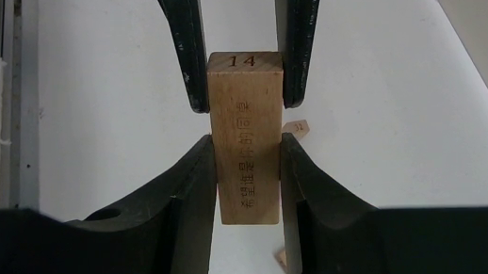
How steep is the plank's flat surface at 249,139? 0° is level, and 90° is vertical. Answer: 62 degrees
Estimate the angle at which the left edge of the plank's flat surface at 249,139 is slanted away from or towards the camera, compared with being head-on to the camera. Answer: away by 1 degree
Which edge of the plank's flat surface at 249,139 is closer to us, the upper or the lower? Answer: upper
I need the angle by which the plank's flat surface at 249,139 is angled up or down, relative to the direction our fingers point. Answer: up by 19 degrees
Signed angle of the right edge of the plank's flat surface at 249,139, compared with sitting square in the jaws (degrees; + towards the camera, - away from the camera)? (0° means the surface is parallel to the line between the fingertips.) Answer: -1
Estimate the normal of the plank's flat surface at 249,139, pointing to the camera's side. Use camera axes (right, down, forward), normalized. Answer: [-0.03, 0.61, -0.79]
